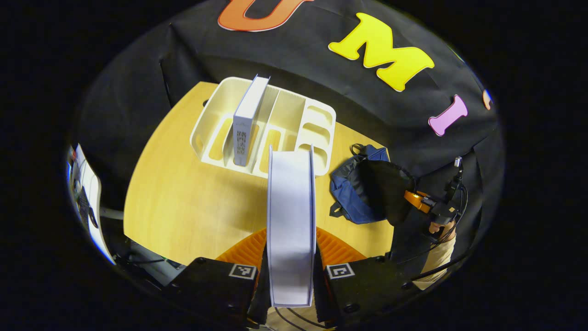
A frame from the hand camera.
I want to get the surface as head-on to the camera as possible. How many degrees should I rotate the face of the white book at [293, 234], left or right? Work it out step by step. Normal (right, down, forward): x=0.03, y=-0.37, z=-0.93
Result: turn it left by 1 degree
